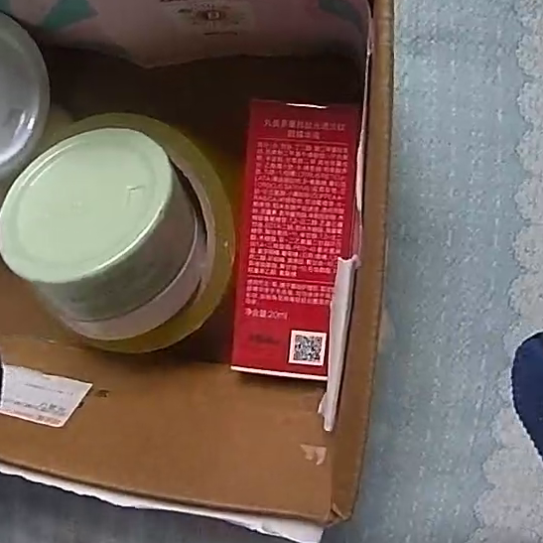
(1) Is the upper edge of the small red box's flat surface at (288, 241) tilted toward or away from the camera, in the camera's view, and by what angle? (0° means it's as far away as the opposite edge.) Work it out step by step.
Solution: Normal (right, down, forward): x=-0.14, y=0.14, z=-0.98
Result: Toward the camera by 5°.
